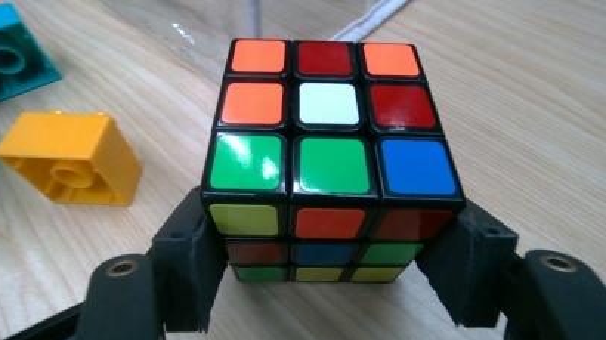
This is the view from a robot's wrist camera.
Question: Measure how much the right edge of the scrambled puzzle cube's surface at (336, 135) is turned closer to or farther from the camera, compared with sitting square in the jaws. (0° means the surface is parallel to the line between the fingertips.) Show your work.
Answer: Normal (right, down, forward): [0.05, -0.54, -0.84]
Line between the fingertips: [1.00, 0.01, 0.04]
Result: 1° farther from the camera

